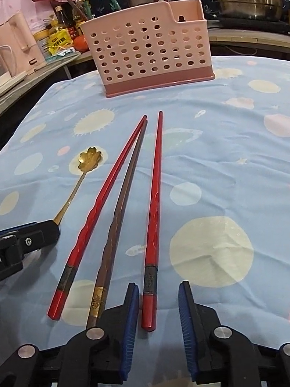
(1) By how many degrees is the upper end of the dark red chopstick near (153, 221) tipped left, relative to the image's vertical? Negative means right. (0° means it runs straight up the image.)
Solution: -3
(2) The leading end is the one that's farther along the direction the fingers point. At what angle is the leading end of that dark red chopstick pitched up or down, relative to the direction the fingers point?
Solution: up by 42 degrees
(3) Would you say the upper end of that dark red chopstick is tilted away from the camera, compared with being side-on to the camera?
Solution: yes
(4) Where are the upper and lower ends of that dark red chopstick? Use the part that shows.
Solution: (160, 111) and (148, 331)
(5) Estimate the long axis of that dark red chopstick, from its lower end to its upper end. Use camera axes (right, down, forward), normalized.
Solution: x=0.07, y=-0.73, z=0.68
